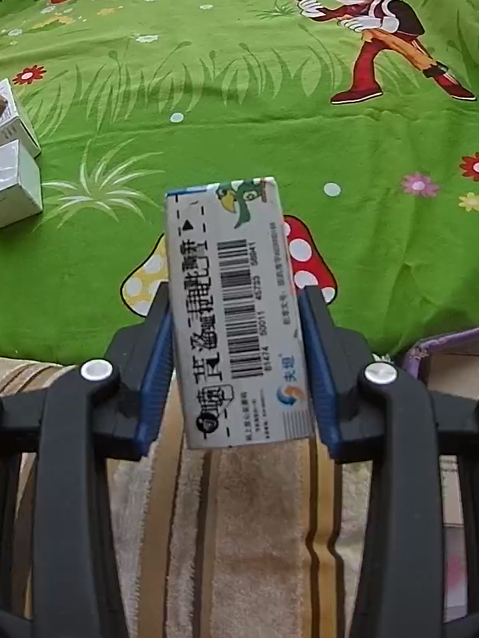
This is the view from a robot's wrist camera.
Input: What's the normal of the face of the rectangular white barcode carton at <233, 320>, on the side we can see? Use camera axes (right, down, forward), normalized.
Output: x=-0.09, y=-0.10, z=-0.99
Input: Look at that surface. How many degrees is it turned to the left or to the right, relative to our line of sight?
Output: 6 degrees left
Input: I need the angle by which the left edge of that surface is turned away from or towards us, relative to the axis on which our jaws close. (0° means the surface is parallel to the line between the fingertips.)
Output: 5 degrees away
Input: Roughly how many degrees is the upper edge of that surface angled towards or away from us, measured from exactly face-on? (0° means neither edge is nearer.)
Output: 6 degrees away
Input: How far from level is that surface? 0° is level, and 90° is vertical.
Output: 12 degrees
